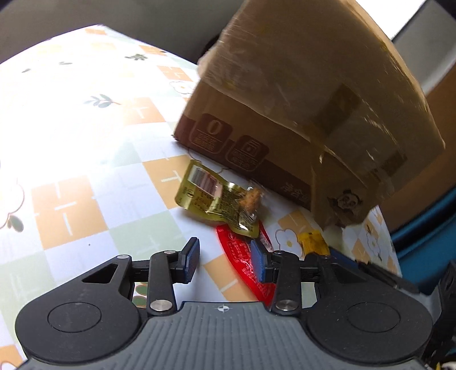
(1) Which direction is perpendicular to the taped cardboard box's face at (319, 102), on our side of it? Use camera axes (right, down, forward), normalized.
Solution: x=-0.15, y=0.71, z=-0.68
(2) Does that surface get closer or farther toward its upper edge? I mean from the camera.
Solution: Closer.
